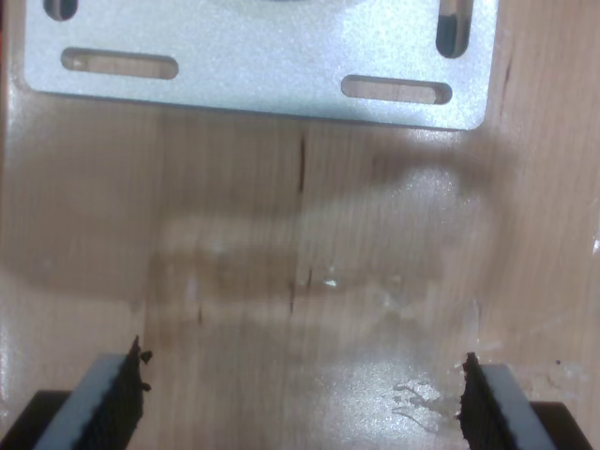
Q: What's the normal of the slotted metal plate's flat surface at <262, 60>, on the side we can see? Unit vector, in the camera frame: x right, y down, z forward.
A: (0.03, 0.18, -0.98)
